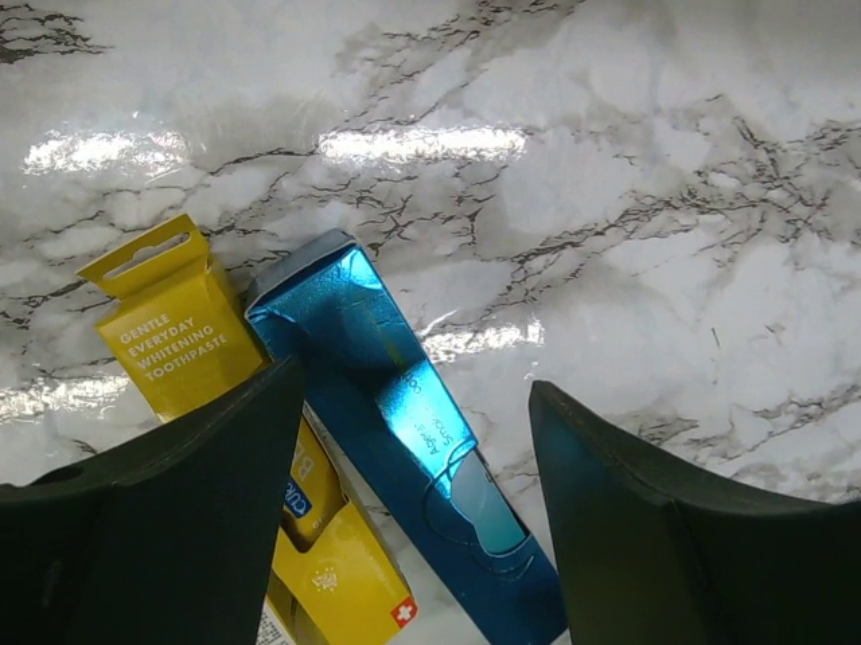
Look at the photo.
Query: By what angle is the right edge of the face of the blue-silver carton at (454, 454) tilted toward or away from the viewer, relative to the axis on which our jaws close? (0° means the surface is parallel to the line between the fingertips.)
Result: away from the viewer by 19°
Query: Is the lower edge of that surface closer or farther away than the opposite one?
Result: farther away
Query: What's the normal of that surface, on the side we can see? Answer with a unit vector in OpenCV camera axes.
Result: [0.31, 0.22, -0.92]
